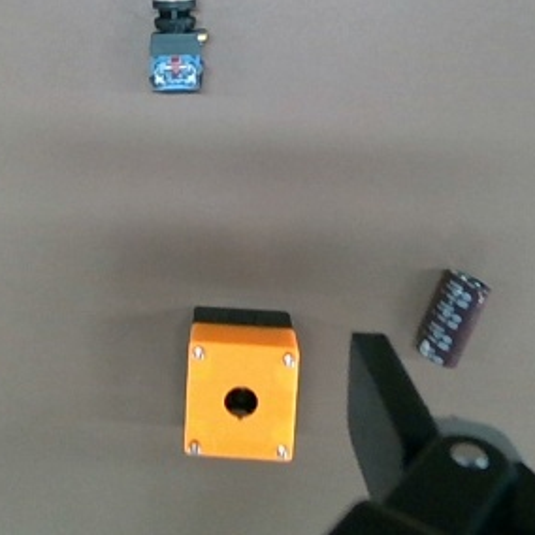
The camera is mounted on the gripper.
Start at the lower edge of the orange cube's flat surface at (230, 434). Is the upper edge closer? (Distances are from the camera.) yes
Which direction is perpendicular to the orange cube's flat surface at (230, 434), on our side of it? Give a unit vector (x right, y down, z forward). [0.04, 0.31, -0.95]
